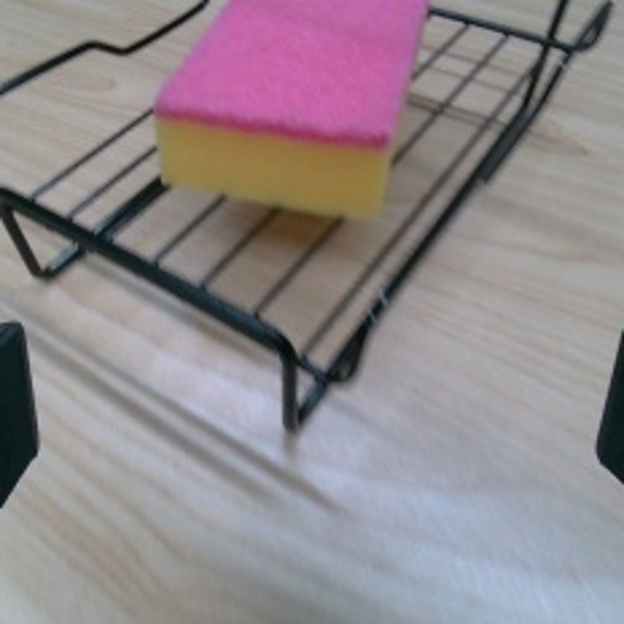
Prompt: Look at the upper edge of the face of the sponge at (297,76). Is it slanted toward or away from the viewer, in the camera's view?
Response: away

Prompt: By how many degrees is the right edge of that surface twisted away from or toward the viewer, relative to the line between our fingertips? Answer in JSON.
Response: {"direction": "toward", "degrees": 2}

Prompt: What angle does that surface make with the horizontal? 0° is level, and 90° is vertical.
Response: 1°

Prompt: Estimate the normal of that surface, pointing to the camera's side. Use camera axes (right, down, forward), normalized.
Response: (0.03, -0.61, -0.79)

